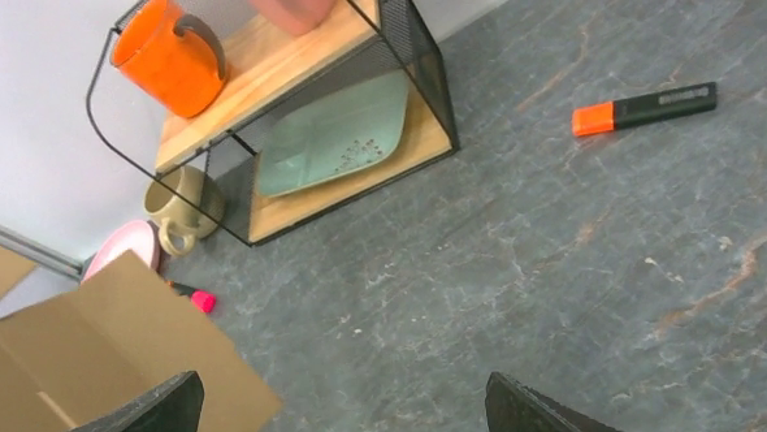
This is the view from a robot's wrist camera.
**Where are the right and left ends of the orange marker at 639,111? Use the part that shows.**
717,95 and 572,124

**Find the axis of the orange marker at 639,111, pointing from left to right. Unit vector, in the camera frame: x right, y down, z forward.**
x=0.86, y=-0.11, z=-0.50

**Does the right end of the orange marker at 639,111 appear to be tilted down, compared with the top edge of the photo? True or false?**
False

